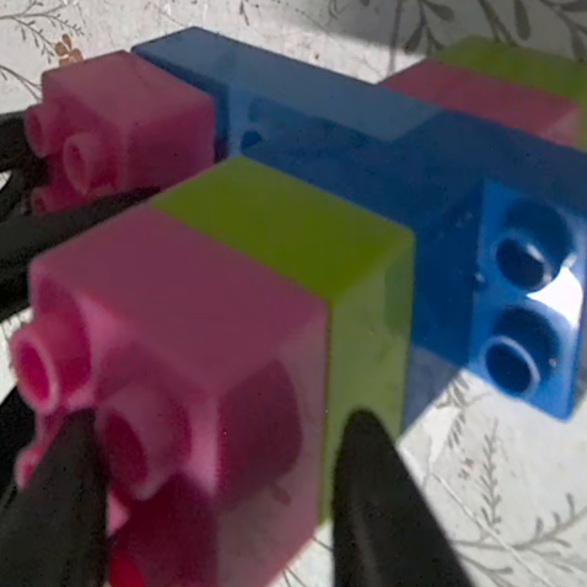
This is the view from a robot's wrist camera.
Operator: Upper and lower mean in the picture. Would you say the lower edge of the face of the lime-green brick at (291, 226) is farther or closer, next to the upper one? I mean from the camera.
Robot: Closer.
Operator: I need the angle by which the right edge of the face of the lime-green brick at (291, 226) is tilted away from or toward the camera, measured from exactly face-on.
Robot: 6 degrees away from the camera.
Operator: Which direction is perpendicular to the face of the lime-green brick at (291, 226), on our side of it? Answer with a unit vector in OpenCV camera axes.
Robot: x=0.06, y=-0.81, z=-0.59
